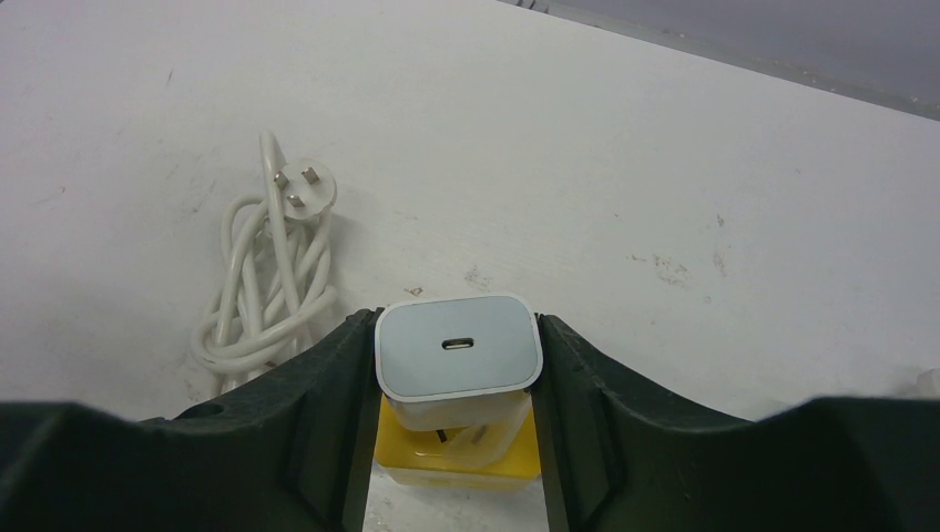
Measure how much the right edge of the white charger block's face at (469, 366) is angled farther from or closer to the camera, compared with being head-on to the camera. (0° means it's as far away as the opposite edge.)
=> 1 degree farther from the camera
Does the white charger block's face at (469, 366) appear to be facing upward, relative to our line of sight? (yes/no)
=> yes
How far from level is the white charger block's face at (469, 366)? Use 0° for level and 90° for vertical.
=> 5 degrees
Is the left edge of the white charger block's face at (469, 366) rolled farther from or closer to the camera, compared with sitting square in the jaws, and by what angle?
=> 1 degree closer to the camera
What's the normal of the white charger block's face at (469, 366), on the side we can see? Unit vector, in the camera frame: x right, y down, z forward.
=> x=0.03, y=-0.39, z=-0.92
